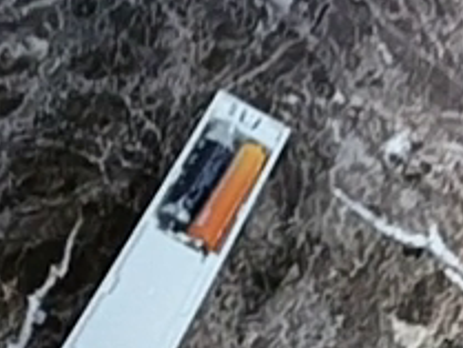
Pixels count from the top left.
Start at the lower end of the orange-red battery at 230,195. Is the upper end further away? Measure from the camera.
yes
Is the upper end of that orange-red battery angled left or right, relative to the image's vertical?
right
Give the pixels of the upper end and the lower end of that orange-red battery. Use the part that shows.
260,145 and 200,245
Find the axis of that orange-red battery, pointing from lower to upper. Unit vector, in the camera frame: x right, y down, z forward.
(0.44, -0.71, 0.55)
